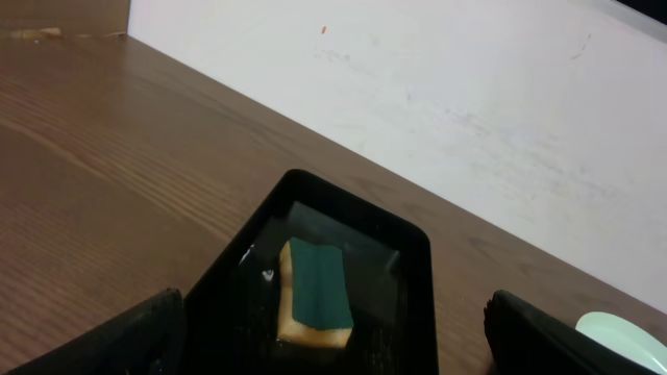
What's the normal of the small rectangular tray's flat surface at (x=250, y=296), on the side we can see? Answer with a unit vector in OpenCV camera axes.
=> (0.40, -0.77, -0.49)
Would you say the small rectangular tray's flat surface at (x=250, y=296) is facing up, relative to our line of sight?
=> yes
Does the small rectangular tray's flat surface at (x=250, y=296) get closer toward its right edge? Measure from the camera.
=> no
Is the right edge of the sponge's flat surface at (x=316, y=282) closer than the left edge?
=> no
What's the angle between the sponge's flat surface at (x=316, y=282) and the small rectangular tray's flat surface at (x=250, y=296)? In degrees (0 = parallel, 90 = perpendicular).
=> 4 degrees
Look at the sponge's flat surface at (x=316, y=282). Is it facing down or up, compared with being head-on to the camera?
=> up
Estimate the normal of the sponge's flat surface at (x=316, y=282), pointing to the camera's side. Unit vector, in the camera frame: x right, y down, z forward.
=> (0.37, -0.75, -0.55)
